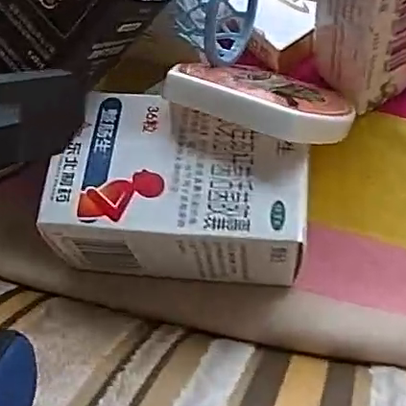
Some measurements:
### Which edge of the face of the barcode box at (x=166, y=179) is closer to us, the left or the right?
right

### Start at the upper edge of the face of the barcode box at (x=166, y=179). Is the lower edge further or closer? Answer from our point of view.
closer

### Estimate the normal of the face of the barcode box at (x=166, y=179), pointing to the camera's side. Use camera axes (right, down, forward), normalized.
[-0.11, -0.38, -0.92]

